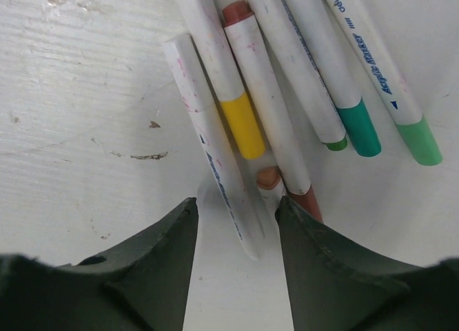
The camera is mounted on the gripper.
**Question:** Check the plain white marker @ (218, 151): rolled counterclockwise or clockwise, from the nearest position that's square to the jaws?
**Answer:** Counterclockwise

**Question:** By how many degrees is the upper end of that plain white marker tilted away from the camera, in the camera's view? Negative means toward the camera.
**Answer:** -27

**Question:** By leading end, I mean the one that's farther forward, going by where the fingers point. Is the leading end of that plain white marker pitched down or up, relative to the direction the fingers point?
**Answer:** Up

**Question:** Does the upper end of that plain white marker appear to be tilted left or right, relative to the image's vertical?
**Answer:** Left

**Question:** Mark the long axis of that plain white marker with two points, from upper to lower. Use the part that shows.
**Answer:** (173, 37) and (259, 258)

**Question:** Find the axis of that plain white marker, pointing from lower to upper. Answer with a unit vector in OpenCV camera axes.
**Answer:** x=-0.32, y=-0.83, z=-0.45

